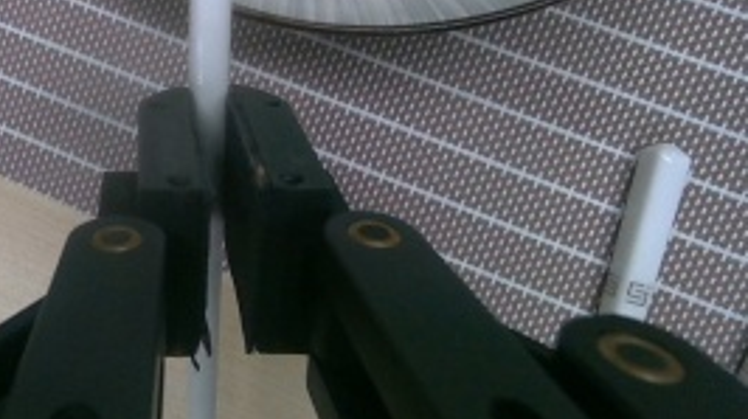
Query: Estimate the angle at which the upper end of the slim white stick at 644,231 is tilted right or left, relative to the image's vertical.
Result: right by 16°
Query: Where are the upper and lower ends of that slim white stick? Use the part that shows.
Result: 669,144 and 620,317
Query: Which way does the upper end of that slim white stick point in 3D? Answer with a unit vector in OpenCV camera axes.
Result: [0.24, -0.95, -0.20]
